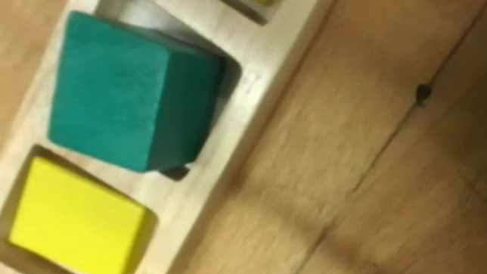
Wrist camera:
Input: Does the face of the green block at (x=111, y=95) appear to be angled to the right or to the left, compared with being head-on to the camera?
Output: Left.
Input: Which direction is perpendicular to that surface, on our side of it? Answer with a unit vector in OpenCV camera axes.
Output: (-0.33, 0.05, -0.94)
